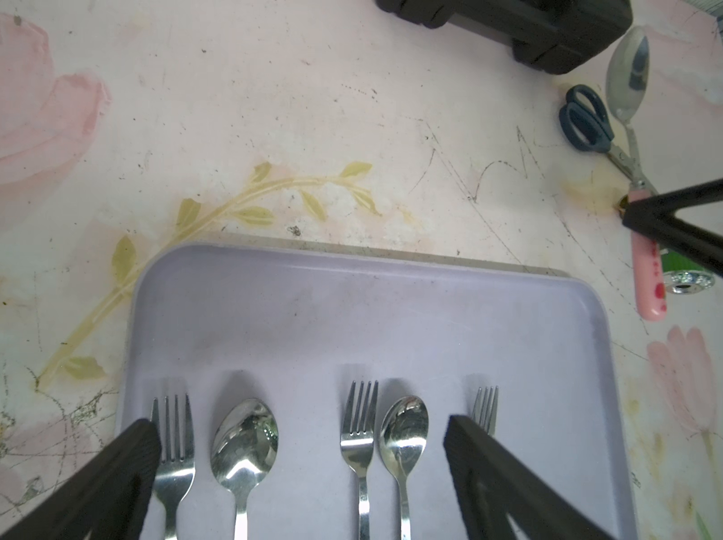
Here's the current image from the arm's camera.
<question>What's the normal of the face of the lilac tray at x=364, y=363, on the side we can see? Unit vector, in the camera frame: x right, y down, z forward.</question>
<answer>(0.44, -0.16, -0.88)</answer>
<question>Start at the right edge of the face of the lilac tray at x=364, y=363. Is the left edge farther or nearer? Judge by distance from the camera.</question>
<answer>nearer</answer>
